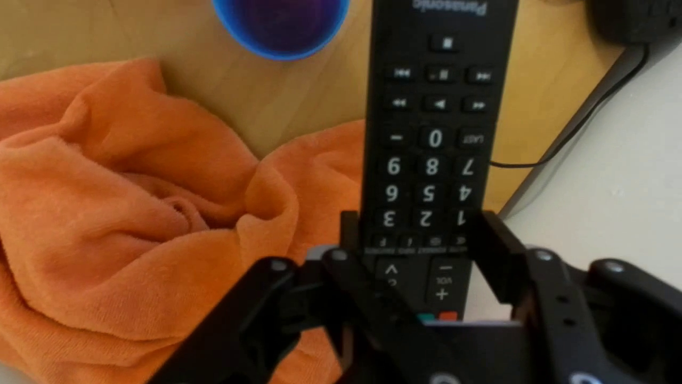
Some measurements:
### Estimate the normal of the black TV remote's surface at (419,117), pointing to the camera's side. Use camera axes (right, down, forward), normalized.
(0.10, 0.28, -0.95)

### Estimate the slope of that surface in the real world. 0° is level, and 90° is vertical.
0 deg.

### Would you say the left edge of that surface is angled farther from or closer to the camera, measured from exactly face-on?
Closer to the camera.

